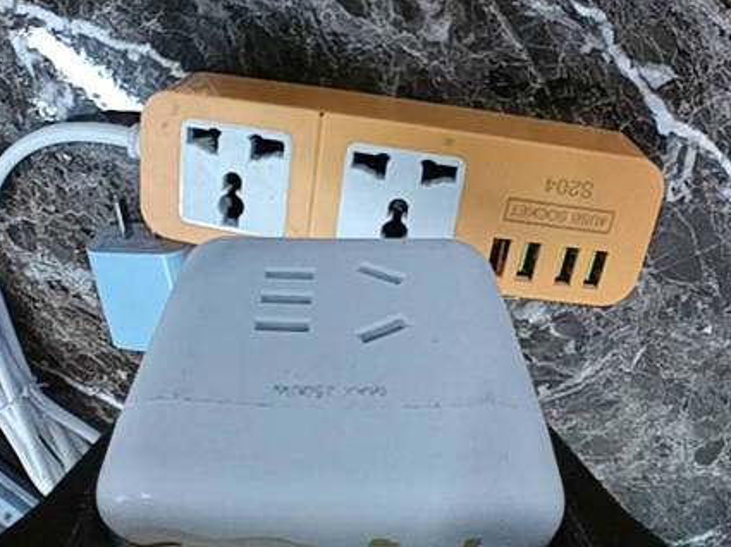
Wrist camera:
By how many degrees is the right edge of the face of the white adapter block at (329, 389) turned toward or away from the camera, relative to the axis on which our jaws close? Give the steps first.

Normal (right, down, forward): (0.05, -0.79, -0.61)
Line between the fingertips: (1.00, -0.01, 0.05)
Result: Away from the camera by 1°

